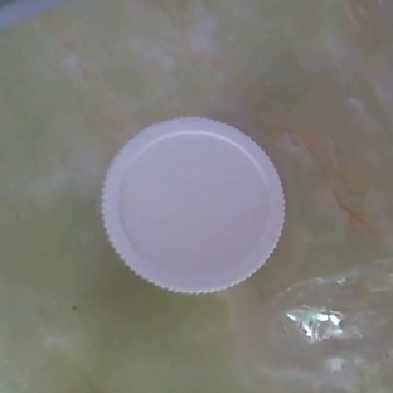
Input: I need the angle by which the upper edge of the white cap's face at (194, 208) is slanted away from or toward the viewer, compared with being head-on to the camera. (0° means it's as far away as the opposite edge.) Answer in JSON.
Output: {"direction": "none", "degrees": 0}
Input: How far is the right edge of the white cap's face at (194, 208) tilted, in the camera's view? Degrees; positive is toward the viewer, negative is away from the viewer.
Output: 2
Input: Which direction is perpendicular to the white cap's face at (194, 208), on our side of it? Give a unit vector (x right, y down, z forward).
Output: x=-0.03, y=-0.02, z=-1.00
